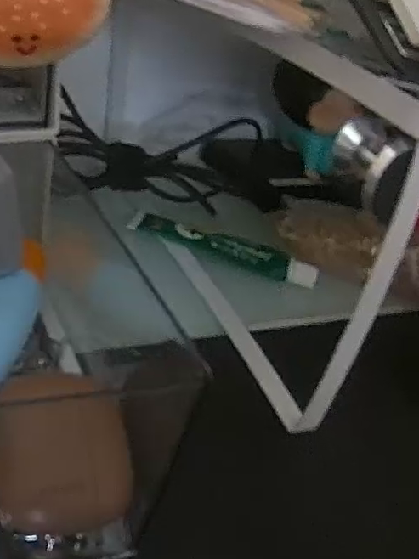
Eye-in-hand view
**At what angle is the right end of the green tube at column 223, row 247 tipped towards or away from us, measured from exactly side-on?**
4 degrees towards us

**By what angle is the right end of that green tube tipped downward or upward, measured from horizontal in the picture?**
19 degrees downward

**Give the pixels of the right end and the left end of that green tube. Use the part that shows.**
column 316, row 280 and column 129, row 217

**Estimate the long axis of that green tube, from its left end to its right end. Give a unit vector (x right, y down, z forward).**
[0.95, 0.31, -0.08]

